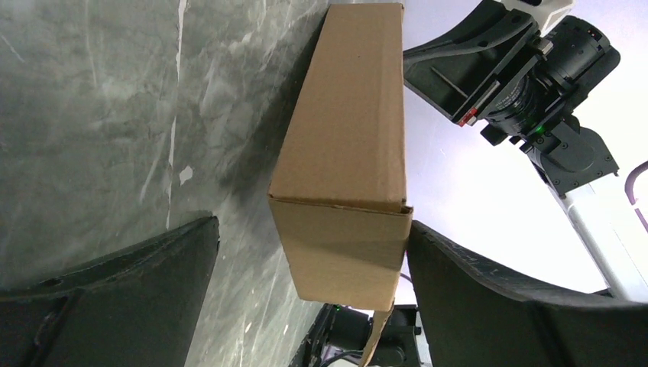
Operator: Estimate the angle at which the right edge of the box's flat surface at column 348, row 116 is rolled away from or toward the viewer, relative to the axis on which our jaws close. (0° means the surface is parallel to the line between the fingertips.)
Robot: toward by 3°
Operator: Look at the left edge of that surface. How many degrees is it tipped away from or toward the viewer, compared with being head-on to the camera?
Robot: 0°
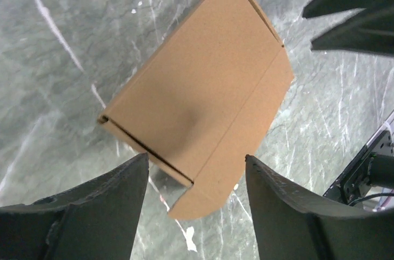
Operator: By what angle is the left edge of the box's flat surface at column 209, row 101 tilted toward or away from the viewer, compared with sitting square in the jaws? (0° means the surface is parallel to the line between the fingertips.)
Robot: toward by 31°
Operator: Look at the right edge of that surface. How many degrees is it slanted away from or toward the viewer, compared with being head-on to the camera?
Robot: away by 32°
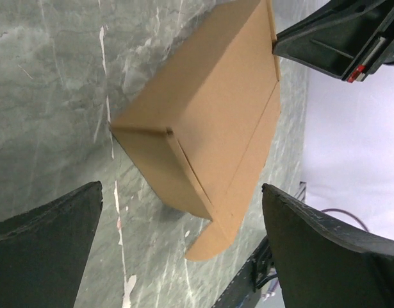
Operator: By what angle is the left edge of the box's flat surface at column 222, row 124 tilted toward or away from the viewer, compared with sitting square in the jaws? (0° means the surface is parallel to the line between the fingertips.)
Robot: toward by 56°
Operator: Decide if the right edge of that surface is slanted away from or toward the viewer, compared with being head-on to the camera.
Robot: away
